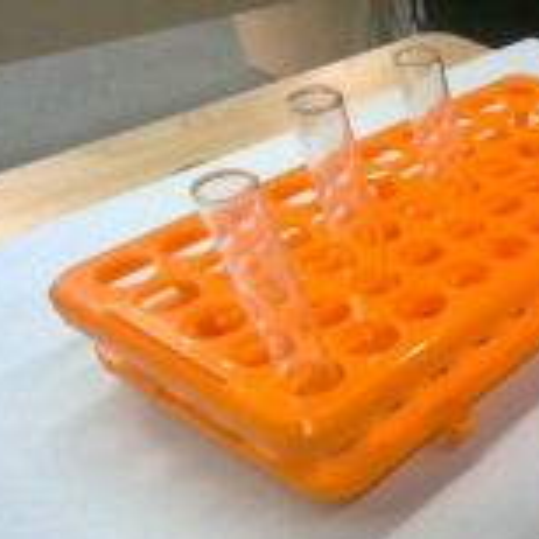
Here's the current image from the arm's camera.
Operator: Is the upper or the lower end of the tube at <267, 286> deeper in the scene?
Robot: Lower.
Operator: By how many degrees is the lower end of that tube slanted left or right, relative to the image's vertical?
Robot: 24° right.
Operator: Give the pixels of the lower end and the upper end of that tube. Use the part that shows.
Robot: <314, 392> and <215, 171>
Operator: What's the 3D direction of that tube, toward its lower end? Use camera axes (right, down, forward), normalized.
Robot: x=0.27, y=0.78, z=0.56
